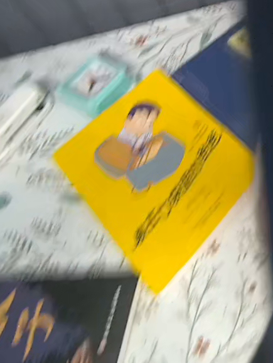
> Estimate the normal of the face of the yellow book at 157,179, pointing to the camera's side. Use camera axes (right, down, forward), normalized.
x=-0.38, y=-0.40, z=-0.83
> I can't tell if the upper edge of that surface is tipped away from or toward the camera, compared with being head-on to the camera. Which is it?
away from the camera
